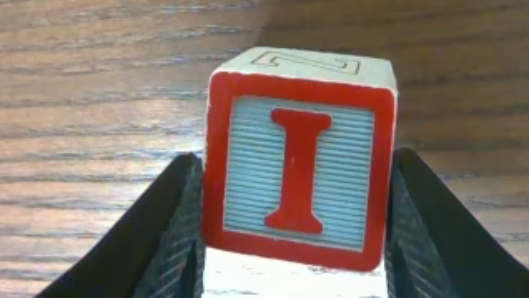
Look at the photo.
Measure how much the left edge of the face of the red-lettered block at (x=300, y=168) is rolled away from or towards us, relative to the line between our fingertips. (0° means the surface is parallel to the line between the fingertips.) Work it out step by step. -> Normal (right, down, forward): (-0.16, 0.25, -0.95)
Line between the fingertips: (1.00, 0.01, -0.04)
Result: 7° away
